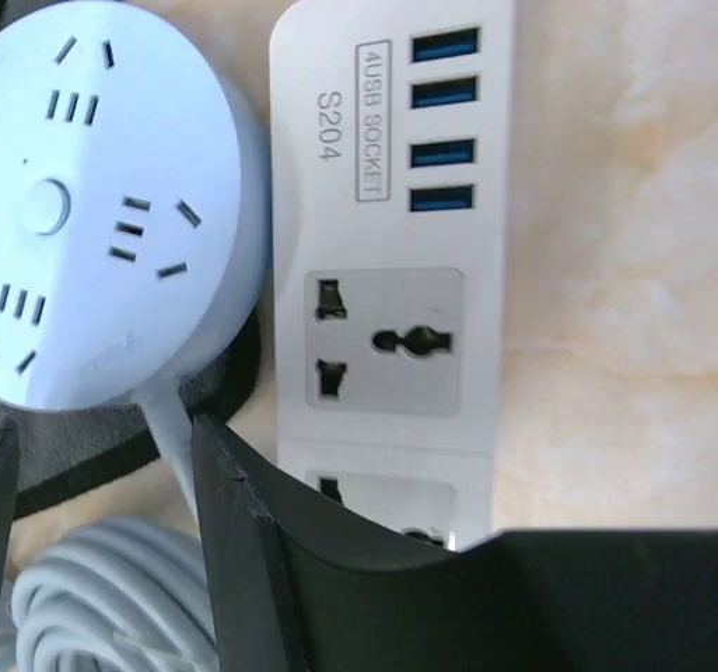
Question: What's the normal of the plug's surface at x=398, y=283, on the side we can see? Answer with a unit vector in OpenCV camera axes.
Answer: x=-0.07, y=0.18, z=-0.98

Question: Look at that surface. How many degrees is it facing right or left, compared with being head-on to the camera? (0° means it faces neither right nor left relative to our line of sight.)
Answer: left by 1 degree

